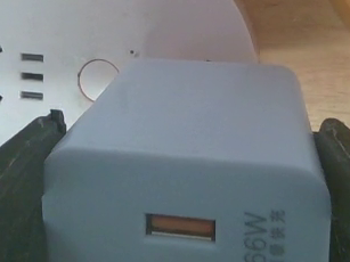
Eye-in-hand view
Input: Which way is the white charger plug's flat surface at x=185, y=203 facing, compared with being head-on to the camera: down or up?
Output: down
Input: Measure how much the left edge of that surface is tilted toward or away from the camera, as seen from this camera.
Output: 8° away from the camera
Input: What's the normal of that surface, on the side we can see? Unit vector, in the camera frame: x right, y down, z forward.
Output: x=-0.14, y=0.35, z=-0.93
